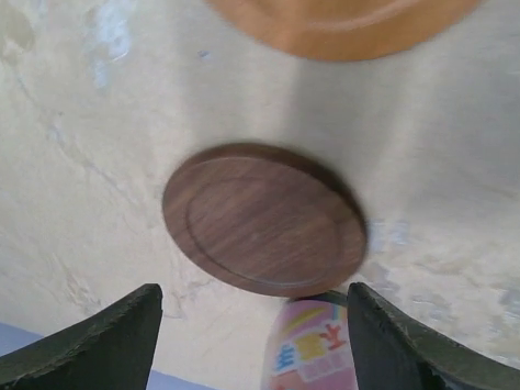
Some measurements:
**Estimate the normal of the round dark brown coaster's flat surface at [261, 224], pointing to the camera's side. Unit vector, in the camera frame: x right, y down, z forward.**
[-0.24, 0.67, -0.70]

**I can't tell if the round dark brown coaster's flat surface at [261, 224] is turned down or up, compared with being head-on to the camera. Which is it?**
Down

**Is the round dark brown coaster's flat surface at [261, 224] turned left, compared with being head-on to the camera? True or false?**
True

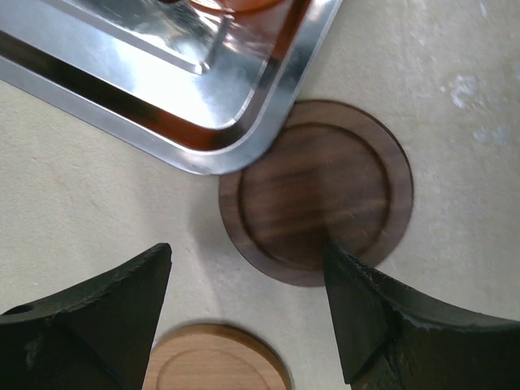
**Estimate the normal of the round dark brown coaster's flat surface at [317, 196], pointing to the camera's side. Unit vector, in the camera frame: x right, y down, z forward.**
[-0.13, 0.22, -0.97]

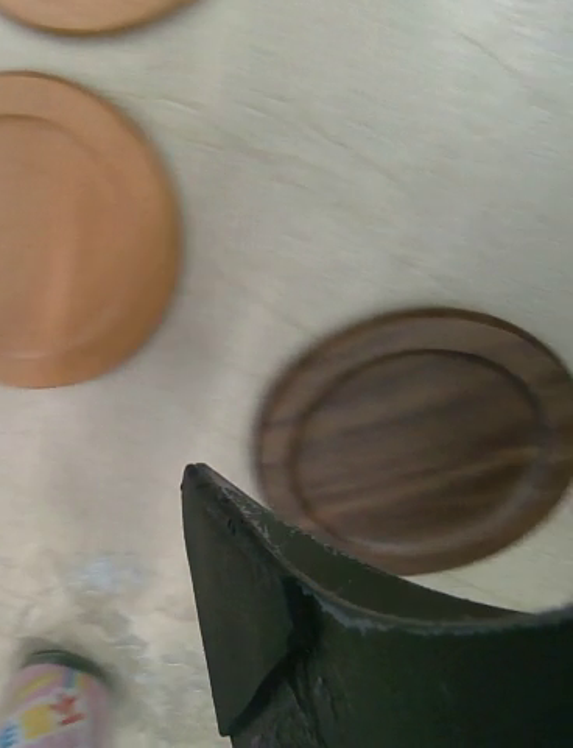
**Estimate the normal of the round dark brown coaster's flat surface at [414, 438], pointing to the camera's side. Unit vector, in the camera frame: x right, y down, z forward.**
[0.11, 0.38, -0.92]

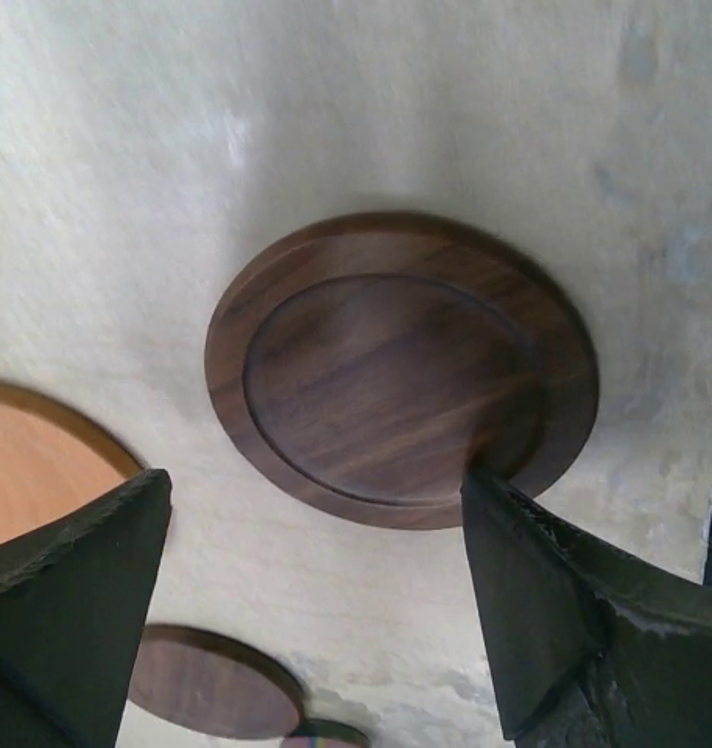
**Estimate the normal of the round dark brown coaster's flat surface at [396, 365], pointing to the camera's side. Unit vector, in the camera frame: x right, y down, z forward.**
[-0.17, 0.59, -0.79]

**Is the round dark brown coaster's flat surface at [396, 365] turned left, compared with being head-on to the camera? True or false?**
True

